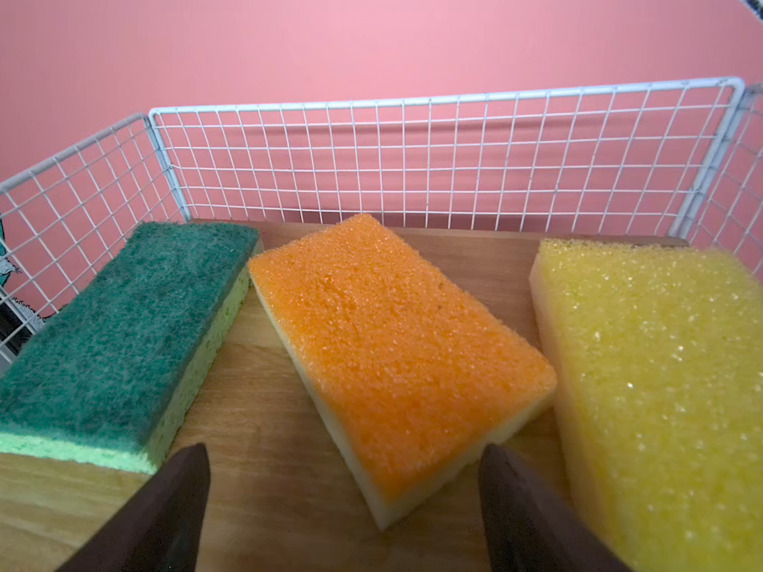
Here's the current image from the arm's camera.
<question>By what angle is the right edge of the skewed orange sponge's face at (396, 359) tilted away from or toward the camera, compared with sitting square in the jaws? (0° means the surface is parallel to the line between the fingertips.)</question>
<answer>toward by 5°</answer>
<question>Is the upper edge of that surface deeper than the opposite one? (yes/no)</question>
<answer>yes</answer>
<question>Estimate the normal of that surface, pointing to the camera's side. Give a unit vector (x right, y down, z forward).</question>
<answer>x=-0.02, y=-0.74, z=-0.67</answer>
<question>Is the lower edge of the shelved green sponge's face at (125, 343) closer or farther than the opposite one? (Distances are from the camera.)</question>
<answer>closer</answer>
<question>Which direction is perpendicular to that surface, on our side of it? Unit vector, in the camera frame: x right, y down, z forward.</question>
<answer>x=-0.01, y=-0.74, z=-0.68</answer>
